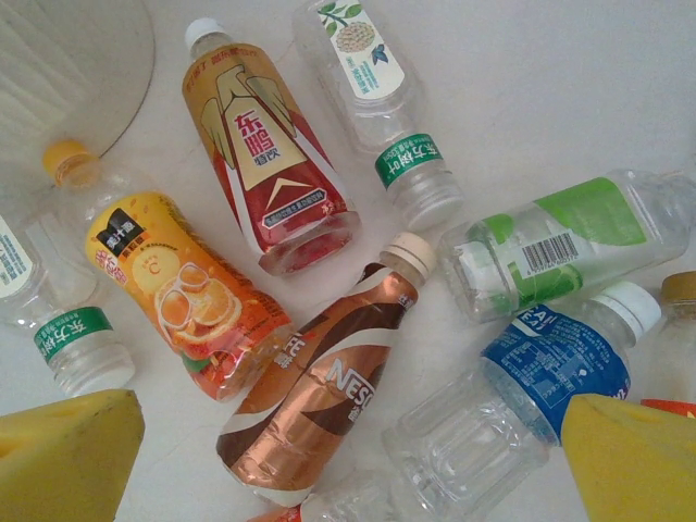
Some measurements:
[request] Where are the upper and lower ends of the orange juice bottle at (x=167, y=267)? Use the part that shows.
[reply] (x=56, y=143) and (x=263, y=373)
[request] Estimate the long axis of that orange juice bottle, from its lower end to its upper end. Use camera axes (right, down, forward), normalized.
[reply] [-0.71, -0.64, 0.29]
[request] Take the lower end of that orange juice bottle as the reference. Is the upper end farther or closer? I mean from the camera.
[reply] Farther
